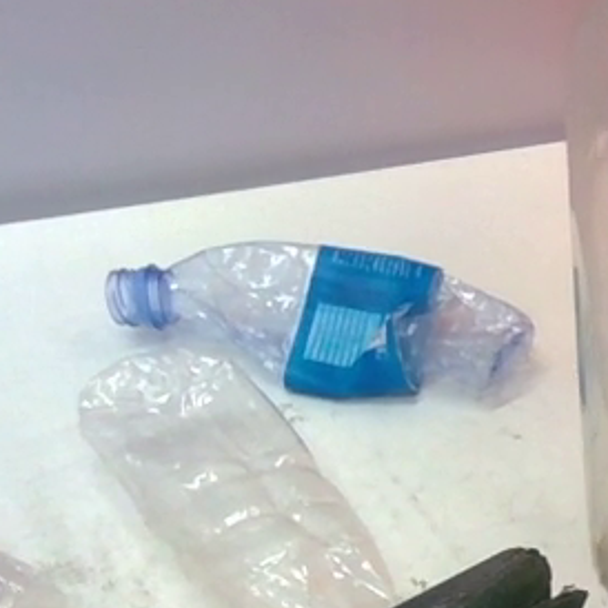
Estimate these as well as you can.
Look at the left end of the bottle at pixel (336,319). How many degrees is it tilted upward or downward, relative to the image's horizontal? up by 10 degrees
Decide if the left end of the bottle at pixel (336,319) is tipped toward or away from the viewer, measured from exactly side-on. away
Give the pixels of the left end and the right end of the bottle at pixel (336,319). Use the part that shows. (107,279) and (528,353)
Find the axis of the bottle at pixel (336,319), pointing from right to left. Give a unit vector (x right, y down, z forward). (-0.96, -0.15, 0.22)
